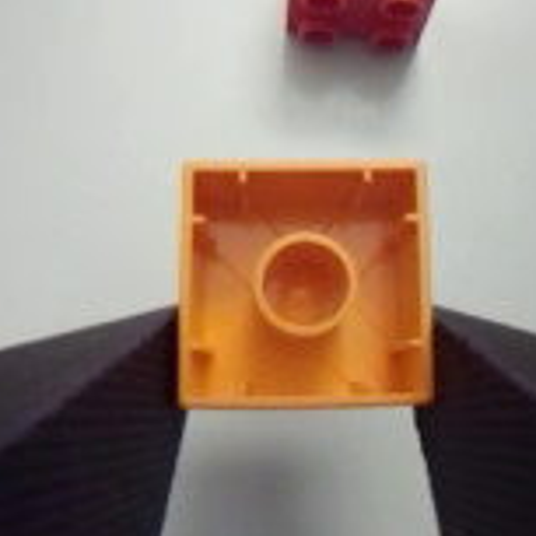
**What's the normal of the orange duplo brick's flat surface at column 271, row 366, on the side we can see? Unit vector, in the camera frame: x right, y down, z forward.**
x=-0.04, y=-0.15, z=-0.99

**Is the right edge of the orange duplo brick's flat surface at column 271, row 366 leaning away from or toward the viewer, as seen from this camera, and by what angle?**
2° toward.

